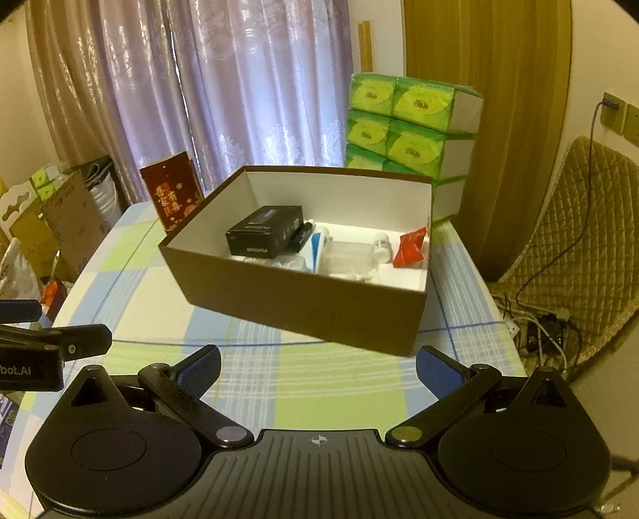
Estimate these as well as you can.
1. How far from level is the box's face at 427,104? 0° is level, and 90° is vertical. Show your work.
Normal (right, down, forward): [-0.86, 0.22, -0.47]
Up: [-0.09, -0.74, -0.66]
Result: 77 deg
